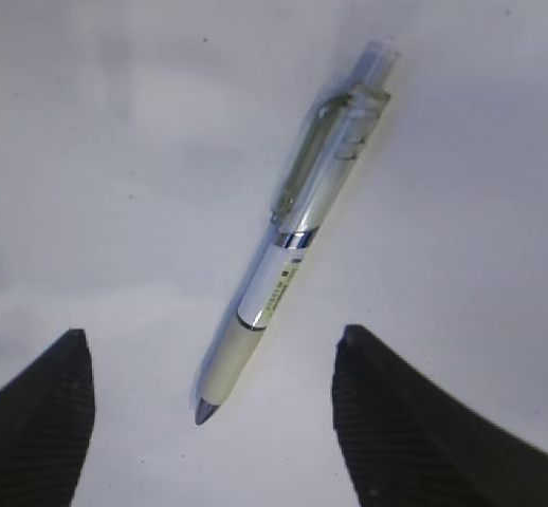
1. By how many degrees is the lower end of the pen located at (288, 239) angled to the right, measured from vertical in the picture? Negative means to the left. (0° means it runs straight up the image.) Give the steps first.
Ends: lower (199, 425); upper (383, 44)
Result: -26
